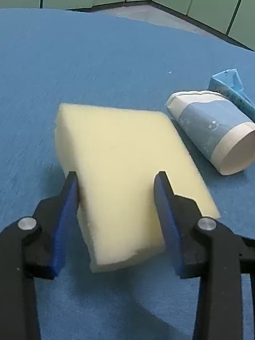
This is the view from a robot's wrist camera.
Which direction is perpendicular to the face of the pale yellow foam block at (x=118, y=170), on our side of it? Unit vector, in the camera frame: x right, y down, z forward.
[0.38, -0.49, -0.79]
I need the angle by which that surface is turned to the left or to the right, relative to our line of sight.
to the right by 23 degrees
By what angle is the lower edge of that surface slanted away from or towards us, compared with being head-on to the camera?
towards us by 31 degrees
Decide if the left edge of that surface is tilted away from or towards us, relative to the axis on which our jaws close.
towards us
